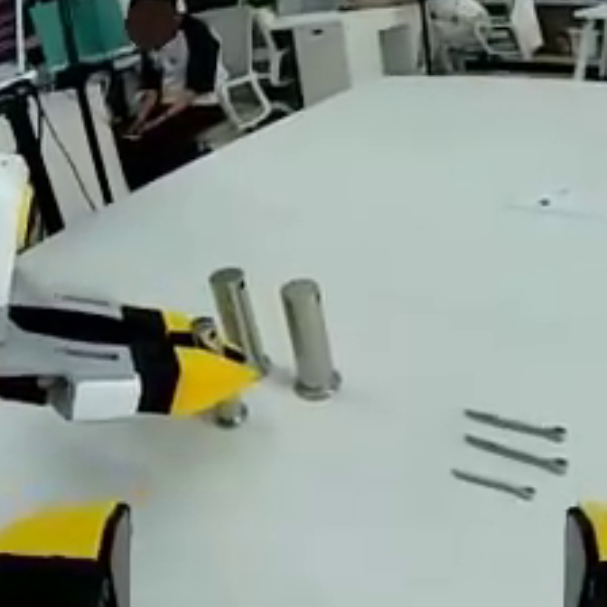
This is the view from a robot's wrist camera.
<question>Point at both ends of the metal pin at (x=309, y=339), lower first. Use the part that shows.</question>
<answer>(x=321, y=399) and (x=298, y=279)</answer>
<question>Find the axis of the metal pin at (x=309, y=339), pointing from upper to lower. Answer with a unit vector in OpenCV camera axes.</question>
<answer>(0.16, 0.85, 0.51)</answer>
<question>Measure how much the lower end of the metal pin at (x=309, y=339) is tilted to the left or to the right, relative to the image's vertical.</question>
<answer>right by 11 deg</answer>
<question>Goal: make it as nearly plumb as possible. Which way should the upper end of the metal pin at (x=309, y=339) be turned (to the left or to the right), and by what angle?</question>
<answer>0 deg</answer>
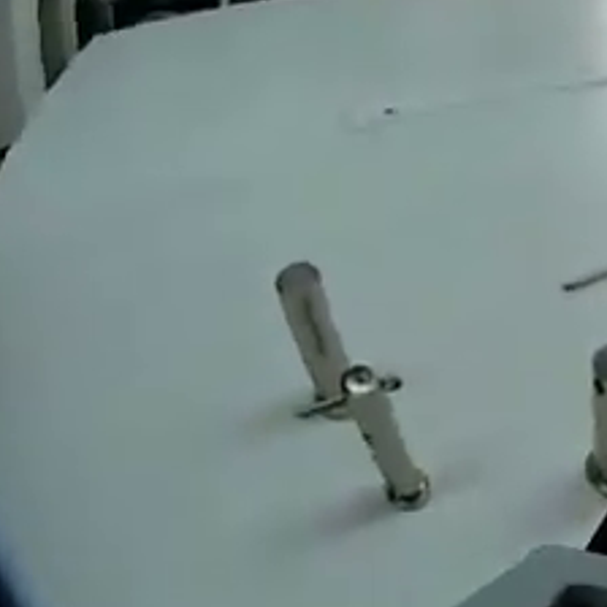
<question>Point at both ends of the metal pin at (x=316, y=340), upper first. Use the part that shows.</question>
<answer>(x=299, y=262) and (x=340, y=416)</answer>
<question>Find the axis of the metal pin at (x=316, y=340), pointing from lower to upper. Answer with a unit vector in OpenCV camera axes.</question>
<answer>(-0.18, -0.79, -0.58)</answer>
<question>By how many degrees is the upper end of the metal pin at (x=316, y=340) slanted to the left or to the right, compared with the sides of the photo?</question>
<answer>left by 15 deg</answer>
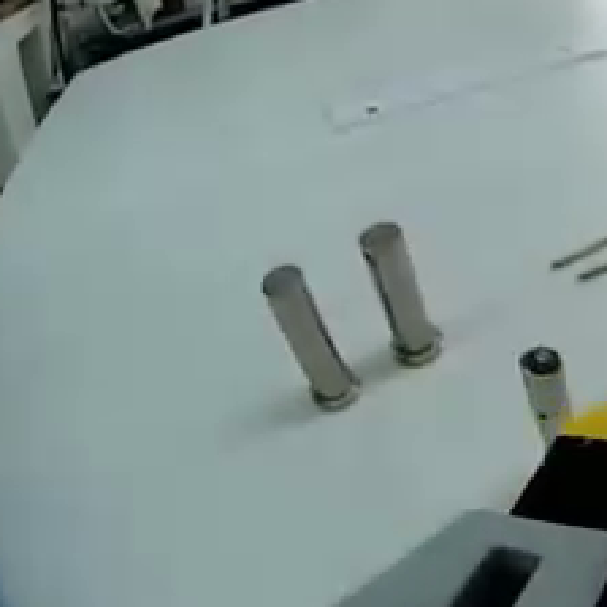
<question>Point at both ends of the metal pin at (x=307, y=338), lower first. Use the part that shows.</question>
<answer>(x=344, y=406) and (x=275, y=268)</answer>
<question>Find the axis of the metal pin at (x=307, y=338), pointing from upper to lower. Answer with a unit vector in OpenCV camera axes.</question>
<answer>(0.34, 0.74, 0.58)</answer>
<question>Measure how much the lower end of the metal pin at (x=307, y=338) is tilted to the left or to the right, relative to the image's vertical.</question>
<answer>right by 27 deg</answer>
